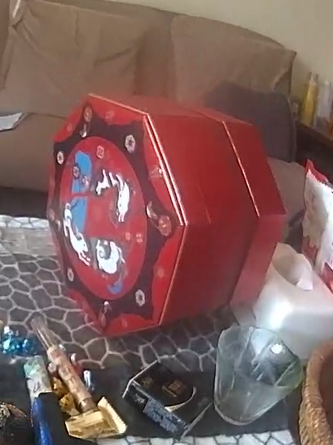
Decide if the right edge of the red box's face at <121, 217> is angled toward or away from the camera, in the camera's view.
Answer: Toward
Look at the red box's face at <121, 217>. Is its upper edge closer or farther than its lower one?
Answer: Closer
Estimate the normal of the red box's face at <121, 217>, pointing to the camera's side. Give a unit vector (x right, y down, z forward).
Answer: (-0.75, 0.09, -0.65)
